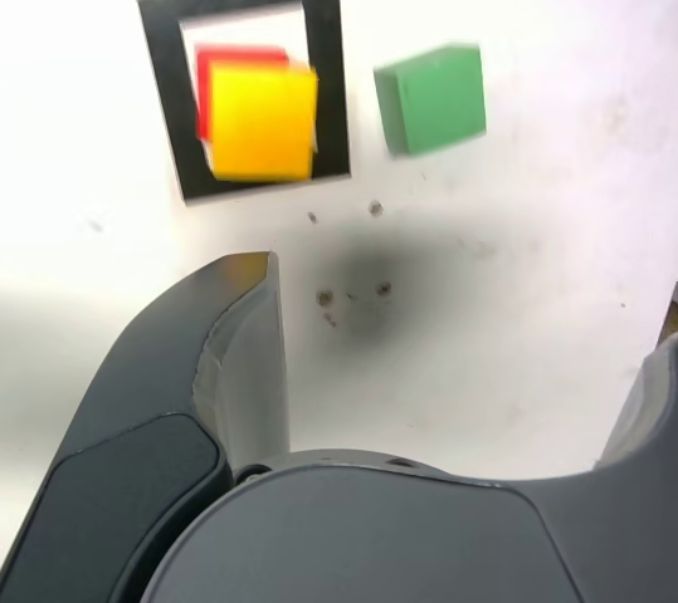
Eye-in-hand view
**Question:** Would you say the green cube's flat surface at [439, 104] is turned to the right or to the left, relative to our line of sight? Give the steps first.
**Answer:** Normal (right, down, forward): [0.22, 0.46, -0.86]
Result: To the right

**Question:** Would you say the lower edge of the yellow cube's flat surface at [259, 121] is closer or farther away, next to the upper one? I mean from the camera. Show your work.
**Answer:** Normal (right, down, forward): [0.22, 0.49, -0.84]
Result: Farther away

